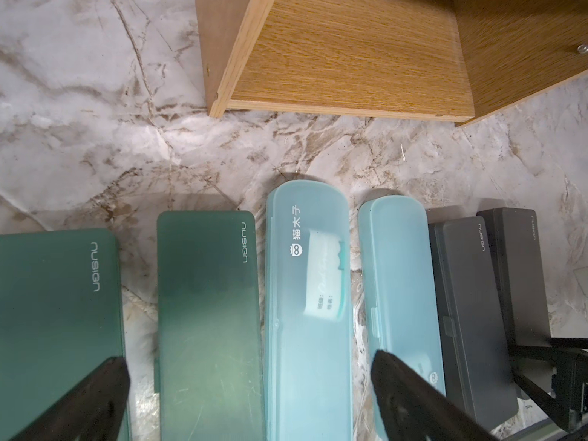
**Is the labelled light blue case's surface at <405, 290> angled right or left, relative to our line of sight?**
right

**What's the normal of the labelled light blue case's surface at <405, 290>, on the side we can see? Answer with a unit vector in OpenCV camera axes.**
x=0.47, y=-0.12, z=-0.87

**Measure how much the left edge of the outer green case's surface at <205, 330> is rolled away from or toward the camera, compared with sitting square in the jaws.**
20 deg toward

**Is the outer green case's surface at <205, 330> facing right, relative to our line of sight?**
yes

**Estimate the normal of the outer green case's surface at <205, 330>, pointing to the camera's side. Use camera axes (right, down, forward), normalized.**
x=0.50, y=-0.12, z=-0.86

